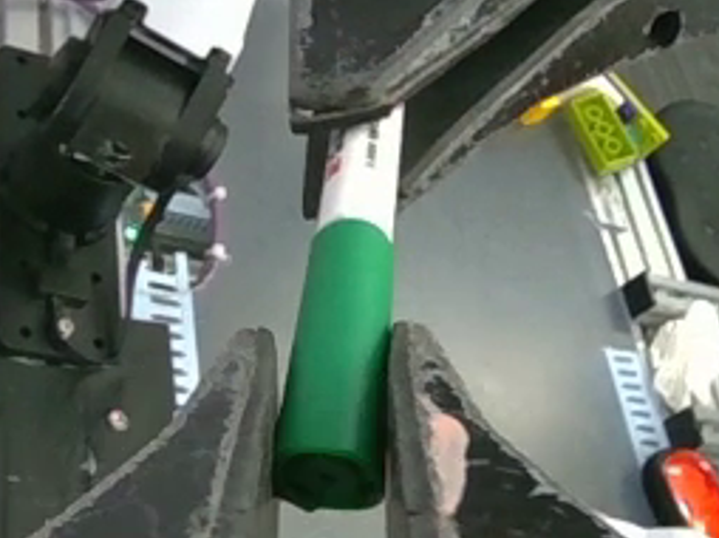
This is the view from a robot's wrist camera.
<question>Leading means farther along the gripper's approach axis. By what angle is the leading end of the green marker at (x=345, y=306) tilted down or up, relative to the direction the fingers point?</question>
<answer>down by 15 degrees</answer>
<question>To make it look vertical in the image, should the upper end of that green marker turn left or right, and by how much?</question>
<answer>turn it left by 7 degrees</answer>
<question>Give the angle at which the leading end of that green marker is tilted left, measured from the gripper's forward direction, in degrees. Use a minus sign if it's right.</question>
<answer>-5</answer>
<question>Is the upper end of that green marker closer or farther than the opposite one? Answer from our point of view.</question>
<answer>farther</answer>
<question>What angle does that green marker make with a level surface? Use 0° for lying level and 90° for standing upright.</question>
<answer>9 degrees</answer>
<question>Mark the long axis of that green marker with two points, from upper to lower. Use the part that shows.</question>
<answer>(x=369, y=108) and (x=321, y=510)</answer>
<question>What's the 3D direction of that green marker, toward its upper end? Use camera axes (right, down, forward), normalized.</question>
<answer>x=0.07, y=-0.63, z=0.77</answer>
